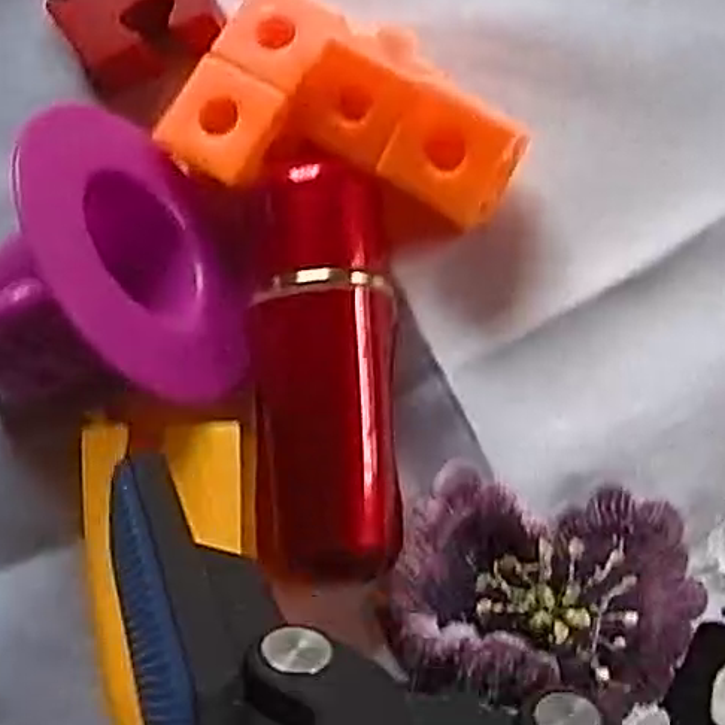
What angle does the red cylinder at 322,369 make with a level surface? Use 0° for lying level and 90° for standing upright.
2°
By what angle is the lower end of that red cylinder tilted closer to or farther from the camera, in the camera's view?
12° closer
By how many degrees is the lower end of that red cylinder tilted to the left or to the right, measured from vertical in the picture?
4° right
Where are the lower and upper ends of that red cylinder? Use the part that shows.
329,582 and 302,155
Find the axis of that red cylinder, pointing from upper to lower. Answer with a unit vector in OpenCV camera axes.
x=0.09, y=0.98, z=-0.20
